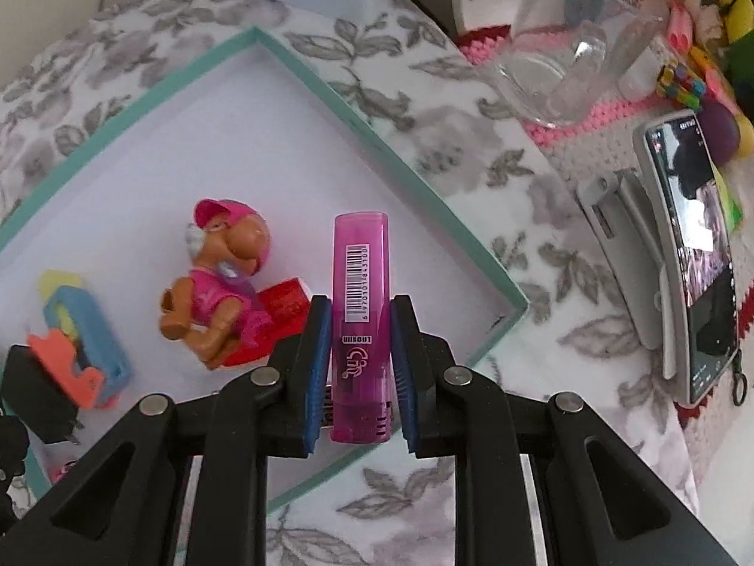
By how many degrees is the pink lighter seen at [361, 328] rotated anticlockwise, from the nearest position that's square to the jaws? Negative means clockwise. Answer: 0
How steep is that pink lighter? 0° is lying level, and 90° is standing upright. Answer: 3°
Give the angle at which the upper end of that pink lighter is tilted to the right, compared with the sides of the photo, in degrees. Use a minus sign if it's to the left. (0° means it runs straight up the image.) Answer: 0
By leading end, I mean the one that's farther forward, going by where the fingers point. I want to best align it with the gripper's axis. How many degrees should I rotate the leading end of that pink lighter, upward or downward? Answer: turn it 55° down
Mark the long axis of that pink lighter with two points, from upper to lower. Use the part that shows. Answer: [361, 212] and [361, 443]
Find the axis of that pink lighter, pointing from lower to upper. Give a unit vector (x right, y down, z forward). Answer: [-0.01, -0.99, 0.15]
